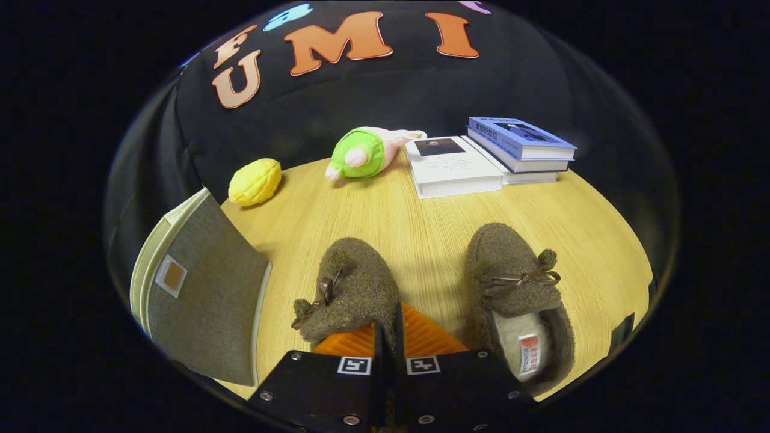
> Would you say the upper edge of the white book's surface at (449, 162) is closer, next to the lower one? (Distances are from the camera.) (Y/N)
N
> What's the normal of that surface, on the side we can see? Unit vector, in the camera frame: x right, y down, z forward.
(-0.20, -0.72, -0.67)
